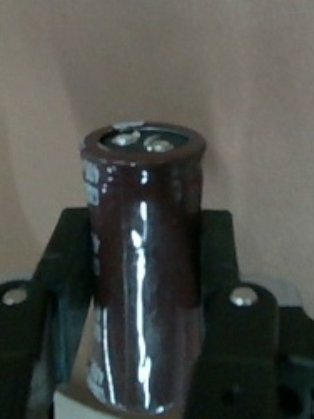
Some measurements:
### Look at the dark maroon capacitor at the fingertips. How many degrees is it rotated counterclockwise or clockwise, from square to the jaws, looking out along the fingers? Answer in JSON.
{"direction": "clockwise", "degrees": 2}

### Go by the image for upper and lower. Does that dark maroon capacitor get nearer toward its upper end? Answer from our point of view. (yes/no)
yes

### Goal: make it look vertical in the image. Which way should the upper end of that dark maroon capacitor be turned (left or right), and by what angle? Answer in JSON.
{"turn": "left", "degrees": 1}

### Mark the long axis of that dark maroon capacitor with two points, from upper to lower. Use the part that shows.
(145, 122) and (142, 413)

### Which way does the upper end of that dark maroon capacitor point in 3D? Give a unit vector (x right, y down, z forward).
x=0.01, y=-0.91, z=-0.41

